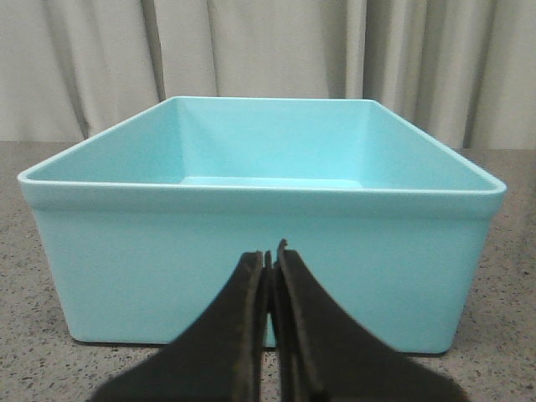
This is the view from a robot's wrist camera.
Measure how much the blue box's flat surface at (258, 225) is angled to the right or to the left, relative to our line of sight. 3 degrees left
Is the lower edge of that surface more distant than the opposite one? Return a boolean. True
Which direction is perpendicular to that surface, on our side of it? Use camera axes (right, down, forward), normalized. x=-0.03, y=0.46, z=-0.89
